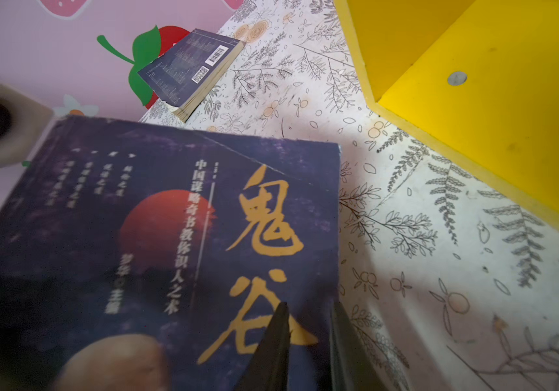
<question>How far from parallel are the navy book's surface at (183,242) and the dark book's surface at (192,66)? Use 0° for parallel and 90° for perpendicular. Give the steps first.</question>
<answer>Normal (right, down, forward): (-0.02, -0.33, -0.94)
Other normal: (-0.49, -0.41, -0.76)
Result: 30°.</answer>
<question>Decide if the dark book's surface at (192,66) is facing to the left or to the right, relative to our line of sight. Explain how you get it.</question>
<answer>Normal (right, down, forward): (-0.49, -0.41, -0.76)
Result: Left.</answer>
